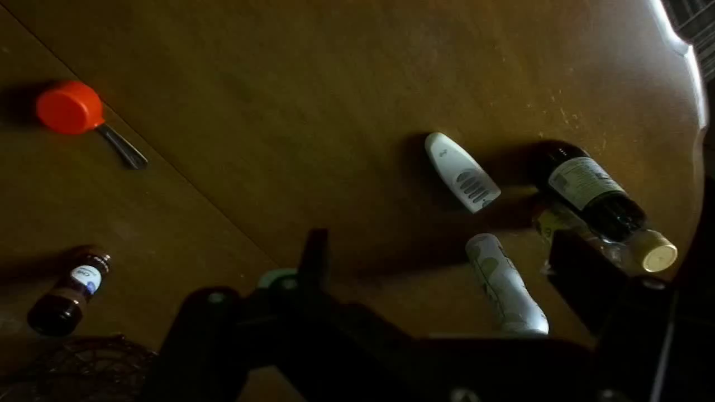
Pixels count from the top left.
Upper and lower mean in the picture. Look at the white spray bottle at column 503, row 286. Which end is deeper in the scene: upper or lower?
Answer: upper
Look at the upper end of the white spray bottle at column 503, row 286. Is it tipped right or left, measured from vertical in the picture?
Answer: left
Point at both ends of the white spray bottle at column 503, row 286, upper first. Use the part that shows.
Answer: column 476, row 235 and column 534, row 341
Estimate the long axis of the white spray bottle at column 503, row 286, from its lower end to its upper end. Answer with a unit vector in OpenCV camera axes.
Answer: [-0.07, -0.51, 0.86]
